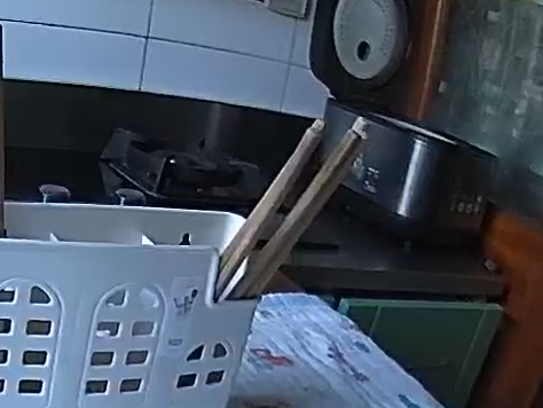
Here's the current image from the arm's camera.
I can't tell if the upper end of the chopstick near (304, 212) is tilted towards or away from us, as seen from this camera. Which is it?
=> Towards
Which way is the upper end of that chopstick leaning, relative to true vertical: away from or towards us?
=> Towards
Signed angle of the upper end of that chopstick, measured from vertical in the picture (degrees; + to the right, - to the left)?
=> 35
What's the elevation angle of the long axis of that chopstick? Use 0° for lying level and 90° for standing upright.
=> 64 degrees
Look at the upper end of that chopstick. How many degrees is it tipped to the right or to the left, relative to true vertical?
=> 20 degrees right
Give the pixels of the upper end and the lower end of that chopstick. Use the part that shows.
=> (366, 121) and (239, 301)
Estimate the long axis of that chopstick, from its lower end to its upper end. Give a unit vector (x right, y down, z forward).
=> x=0.50, y=-0.72, z=-0.49
